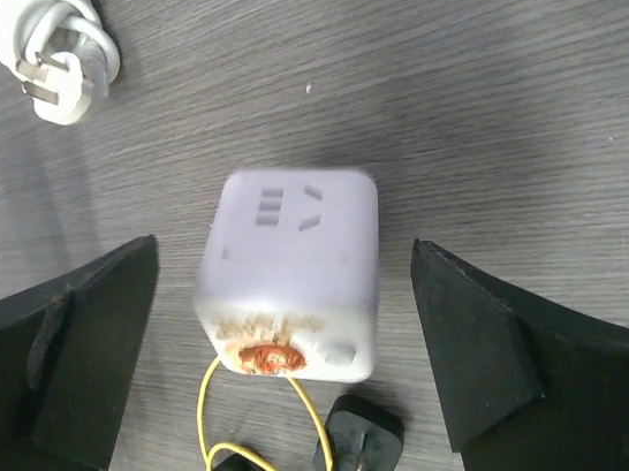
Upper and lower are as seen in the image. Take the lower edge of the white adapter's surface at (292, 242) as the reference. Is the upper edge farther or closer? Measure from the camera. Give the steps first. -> Normal (right, down, forward): x=-0.07, y=-0.59, z=-0.81
Result: Farther
